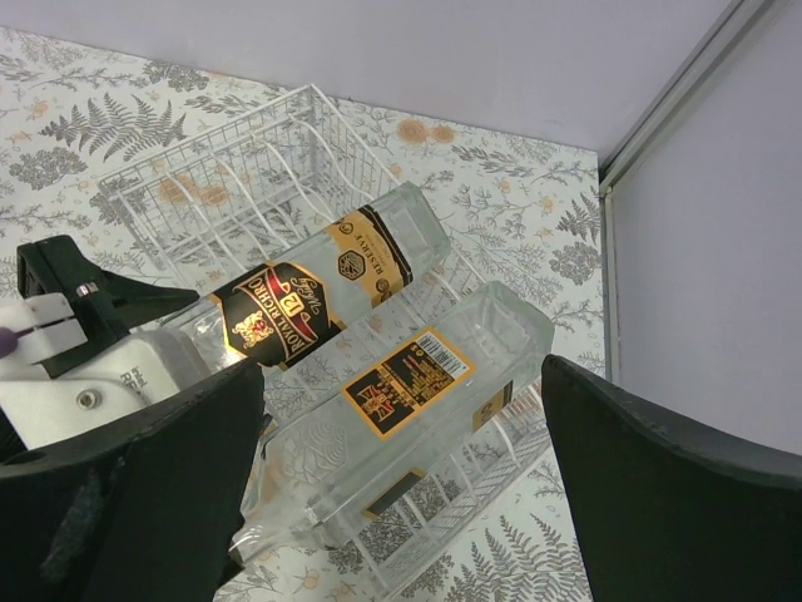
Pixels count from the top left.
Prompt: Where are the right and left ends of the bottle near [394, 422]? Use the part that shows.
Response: [538, 307] and [233, 549]

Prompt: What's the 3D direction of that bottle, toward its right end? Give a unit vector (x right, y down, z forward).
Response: [0.78, -0.54, 0.33]

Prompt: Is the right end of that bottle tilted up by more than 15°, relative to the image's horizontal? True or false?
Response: true

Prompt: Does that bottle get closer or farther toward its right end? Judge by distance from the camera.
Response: farther

